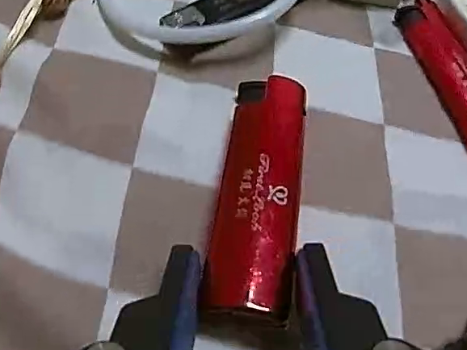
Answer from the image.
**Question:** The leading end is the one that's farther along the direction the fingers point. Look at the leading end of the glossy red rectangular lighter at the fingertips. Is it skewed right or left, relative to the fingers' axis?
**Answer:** Right.

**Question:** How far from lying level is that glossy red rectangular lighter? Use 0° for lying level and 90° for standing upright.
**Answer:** 8 deg.

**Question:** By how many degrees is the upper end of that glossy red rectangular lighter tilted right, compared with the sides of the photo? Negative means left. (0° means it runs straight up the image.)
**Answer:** 8

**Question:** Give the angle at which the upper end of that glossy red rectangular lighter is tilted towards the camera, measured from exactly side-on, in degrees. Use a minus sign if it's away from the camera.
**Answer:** -36

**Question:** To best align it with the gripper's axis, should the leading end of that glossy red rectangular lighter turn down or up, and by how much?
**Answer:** Turn it down by 34 deg.

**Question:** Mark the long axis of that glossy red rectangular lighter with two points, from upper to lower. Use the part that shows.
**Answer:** (275, 74) and (242, 316)

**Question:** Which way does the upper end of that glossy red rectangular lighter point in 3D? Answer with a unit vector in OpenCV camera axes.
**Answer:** (0.14, -0.80, 0.58)

